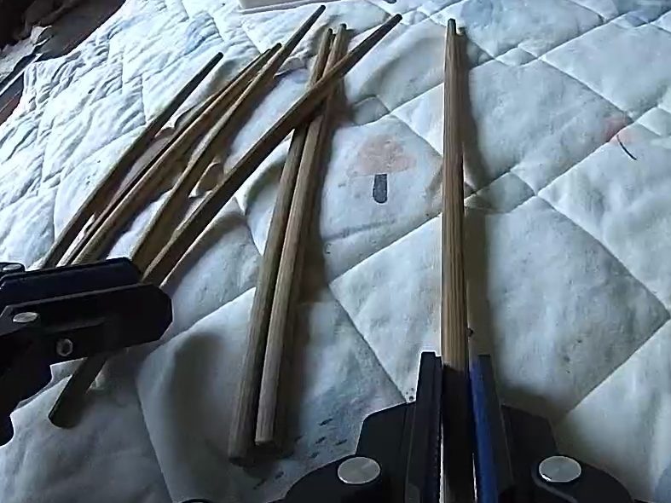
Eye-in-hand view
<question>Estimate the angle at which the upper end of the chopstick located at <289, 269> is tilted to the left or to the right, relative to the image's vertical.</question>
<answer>To the right by 10 degrees</answer>
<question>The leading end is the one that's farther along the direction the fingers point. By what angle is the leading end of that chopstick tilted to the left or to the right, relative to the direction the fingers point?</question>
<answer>To the left by 4 degrees</answer>
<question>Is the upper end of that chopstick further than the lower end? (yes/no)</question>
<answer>Yes</answer>
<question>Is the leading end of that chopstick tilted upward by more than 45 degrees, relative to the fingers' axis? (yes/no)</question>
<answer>No</answer>
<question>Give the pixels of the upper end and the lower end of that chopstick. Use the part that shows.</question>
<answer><327, 91> and <263, 448></answer>
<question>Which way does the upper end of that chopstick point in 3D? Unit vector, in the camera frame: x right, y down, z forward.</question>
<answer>[0.09, -0.75, 0.65]</answer>
